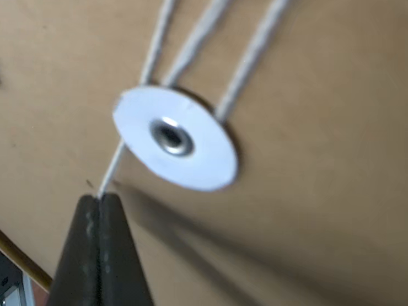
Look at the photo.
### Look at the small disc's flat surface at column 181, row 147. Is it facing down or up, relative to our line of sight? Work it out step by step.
Normal (right, down, forward): (-0.39, 0.74, -0.55)
Result: Down.

